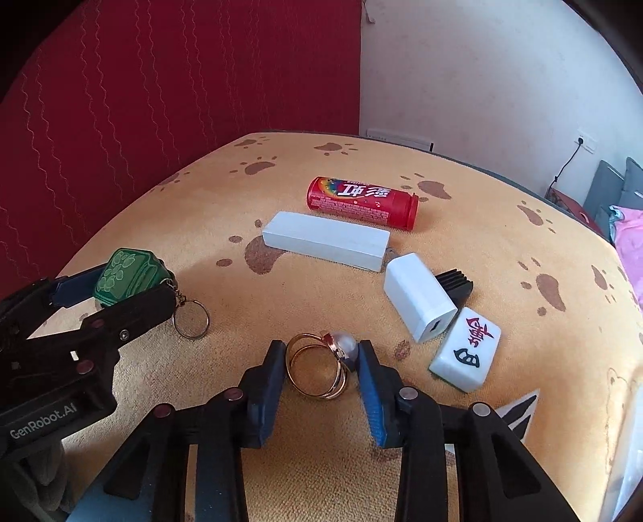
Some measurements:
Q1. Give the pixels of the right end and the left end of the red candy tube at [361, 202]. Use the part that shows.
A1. [416, 216] and [307, 191]

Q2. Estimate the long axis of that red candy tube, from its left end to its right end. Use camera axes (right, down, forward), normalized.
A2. (0.93, 0.26, -0.26)

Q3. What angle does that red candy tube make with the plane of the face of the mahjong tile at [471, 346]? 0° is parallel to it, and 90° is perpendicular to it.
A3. 1 deg

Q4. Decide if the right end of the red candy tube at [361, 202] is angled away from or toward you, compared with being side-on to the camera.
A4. toward me

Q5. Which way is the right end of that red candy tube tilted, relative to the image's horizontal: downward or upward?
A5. downward

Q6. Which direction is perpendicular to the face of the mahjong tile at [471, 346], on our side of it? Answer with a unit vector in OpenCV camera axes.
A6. (-0.04, -0.70, -0.72)

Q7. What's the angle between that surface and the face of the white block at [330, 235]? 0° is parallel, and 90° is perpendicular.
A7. 1 deg

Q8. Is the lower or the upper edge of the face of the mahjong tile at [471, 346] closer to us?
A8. the lower edge

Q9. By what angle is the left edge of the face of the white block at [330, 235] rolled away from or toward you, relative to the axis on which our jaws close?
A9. 3 deg away from me

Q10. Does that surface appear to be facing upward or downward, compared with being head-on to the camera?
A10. upward

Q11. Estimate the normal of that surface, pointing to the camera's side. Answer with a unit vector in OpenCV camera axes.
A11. (-0.06, -0.69, -0.72)

